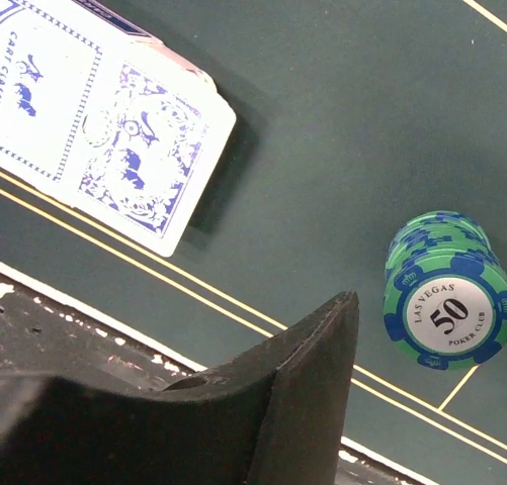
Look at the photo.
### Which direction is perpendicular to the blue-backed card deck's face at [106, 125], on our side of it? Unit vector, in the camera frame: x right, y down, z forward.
x=-0.39, y=0.35, z=-0.85

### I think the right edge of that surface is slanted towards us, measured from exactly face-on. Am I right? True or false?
true

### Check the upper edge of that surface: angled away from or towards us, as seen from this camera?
towards us

